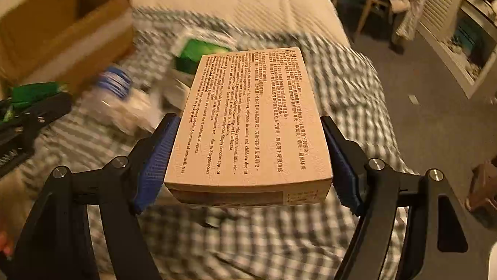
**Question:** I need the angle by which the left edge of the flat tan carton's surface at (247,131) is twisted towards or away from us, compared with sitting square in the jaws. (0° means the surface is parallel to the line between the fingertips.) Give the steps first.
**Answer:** Normal (right, down, forward): x=-0.10, y=-0.54, z=-0.83
Line between the fingertips: x=1.00, y=0.00, z=0.00
Result: away by 6°

